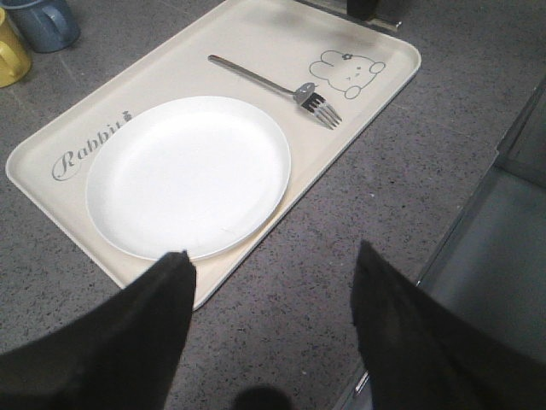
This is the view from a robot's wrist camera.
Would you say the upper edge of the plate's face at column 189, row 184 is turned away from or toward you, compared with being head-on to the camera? away from me
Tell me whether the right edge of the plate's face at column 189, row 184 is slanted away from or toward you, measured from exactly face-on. toward me
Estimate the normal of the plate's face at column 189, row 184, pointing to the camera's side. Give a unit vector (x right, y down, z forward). x=-0.10, y=-0.53, z=-0.85
